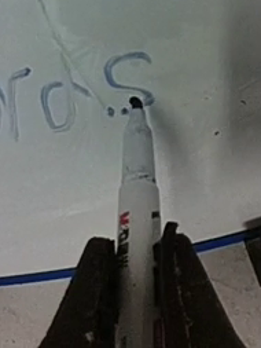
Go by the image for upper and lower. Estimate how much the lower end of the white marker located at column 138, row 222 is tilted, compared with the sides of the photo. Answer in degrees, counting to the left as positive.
1
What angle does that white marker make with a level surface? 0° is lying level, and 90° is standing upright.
35 degrees.
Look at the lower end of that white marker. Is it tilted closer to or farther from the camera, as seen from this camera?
Closer.
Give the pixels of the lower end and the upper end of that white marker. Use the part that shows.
column 136, row 347 and column 140, row 98
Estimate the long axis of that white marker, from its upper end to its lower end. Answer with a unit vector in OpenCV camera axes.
[-0.02, 0.61, -0.79]
